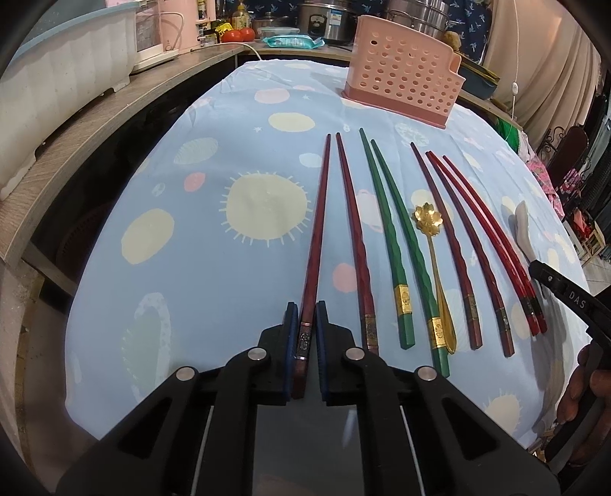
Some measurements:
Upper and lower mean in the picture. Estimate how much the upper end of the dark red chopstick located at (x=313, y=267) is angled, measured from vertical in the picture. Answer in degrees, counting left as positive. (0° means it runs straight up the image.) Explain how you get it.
Ends: upper (x=328, y=133); lower (x=295, y=399)
Result: -7
